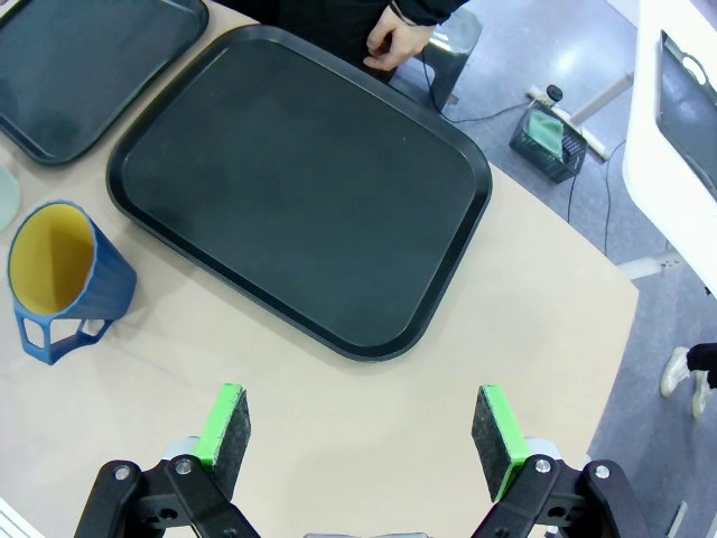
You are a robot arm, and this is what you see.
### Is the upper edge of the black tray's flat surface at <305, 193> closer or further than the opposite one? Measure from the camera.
further

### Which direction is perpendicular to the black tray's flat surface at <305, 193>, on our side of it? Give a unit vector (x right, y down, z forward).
x=0.21, y=-0.20, z=-0.96

